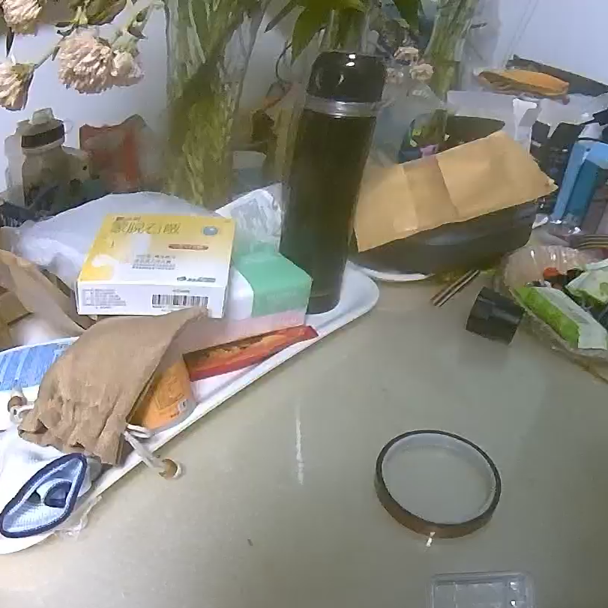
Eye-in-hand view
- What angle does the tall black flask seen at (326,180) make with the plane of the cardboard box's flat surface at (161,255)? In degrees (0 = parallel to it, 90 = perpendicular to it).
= 79 deg.
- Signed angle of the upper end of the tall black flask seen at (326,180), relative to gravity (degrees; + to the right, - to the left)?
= -1
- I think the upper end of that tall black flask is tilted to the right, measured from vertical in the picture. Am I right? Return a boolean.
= True
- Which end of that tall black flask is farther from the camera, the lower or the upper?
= Lower.
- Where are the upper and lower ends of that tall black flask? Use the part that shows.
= (350,52) and (310,312)
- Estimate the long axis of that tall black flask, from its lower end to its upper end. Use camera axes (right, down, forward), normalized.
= x=0.06, y=-0.87, z=-0.48
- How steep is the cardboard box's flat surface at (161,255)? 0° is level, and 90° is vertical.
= 10 deg.
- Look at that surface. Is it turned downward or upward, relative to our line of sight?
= Up.
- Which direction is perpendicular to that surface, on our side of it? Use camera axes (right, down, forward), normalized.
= x=0.19, y=-0.79, z=-0.59
